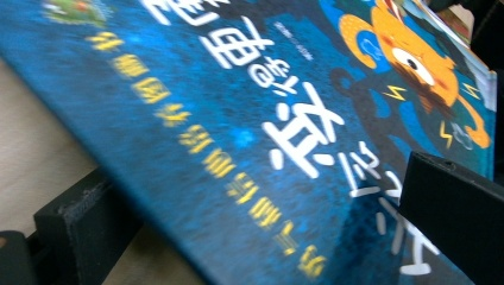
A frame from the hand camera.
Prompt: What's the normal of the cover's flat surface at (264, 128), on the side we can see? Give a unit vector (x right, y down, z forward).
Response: (0.40, -0.43, -0.81)

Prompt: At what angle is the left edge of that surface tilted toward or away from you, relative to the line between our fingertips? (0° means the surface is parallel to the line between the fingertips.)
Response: 24° toward

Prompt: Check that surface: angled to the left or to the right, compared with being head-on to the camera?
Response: right

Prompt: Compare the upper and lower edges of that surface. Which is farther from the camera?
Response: upper

